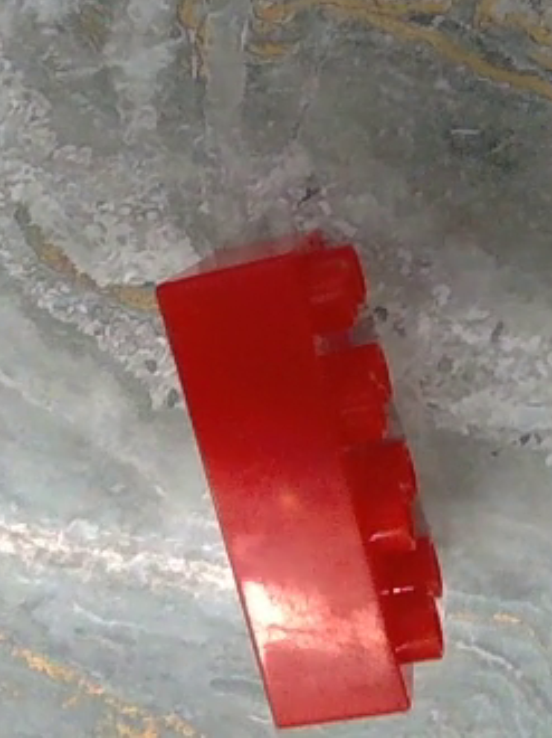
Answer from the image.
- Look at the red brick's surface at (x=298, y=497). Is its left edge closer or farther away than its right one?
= Farther away
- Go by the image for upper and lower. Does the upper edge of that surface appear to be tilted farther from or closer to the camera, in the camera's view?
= Closer to the camera
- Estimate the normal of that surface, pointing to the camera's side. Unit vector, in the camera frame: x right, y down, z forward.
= x=-0.16, y=0.26, z=-0.95
